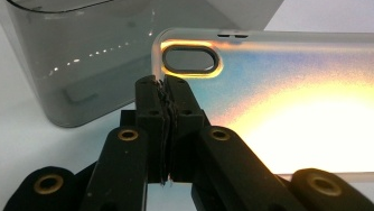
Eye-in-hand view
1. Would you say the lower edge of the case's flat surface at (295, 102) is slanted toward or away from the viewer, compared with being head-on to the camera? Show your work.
Normal (right, down, forward): [0.18, -0.30, -0.94]
Result: toward
